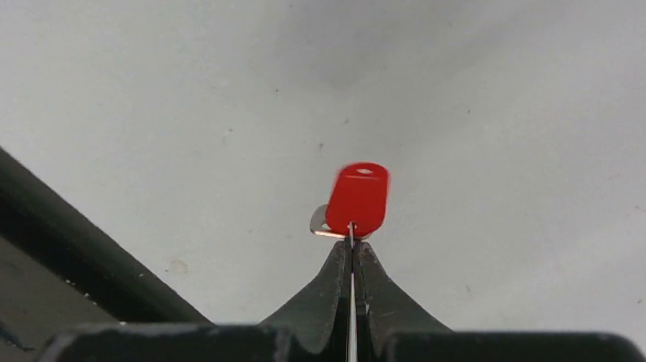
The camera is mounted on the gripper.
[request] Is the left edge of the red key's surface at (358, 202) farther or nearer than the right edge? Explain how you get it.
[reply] Normal (right, down, forward): (0.09, -0.57, -0.81)
Result: Nearer
